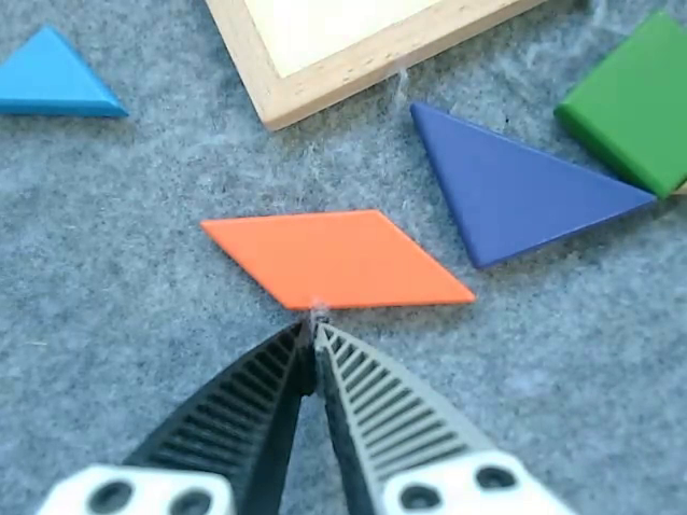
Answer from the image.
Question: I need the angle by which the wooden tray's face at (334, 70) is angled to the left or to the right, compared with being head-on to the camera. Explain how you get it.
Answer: Normal (right, down, forward): (-0.11, -0.10, -0.99)
Result: left by 8°

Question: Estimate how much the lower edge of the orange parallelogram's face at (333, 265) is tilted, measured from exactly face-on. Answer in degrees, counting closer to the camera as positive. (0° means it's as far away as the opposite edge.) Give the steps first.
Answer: Normal (right, down, forward): (-0.10, -0.07, -0.99)
Result: 3

